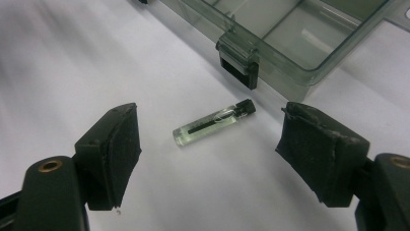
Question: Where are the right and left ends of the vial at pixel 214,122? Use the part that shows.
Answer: 253,104 and 175,140

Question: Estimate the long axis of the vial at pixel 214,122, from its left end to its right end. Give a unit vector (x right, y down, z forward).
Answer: x=0.89, y=-0.42, z=-0.18

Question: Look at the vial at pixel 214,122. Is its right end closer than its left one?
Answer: Yes

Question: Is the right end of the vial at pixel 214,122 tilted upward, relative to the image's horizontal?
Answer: Yes

